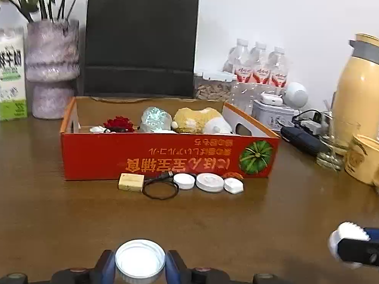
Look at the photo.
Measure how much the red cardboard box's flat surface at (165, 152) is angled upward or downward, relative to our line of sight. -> Down by 27 degrees
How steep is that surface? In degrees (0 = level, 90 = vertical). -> 87 degrees
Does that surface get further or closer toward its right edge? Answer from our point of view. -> Further
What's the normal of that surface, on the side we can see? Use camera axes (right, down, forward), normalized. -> (0.28, 0.41, -0.87)
